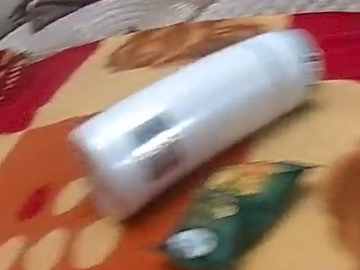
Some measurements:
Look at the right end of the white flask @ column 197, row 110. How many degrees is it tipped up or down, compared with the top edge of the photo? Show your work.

Ends: right column 318, row 48; left column 85, row 188
Result: up by 31 degrees

